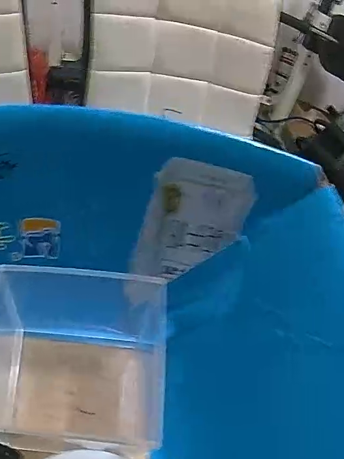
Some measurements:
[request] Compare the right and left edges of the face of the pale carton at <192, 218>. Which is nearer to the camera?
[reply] left
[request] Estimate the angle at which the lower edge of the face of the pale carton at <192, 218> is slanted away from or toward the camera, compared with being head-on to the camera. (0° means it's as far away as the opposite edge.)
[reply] away by 27°
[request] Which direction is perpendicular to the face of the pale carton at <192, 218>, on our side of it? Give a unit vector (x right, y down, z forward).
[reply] [0.12, 0.48, -0.87]
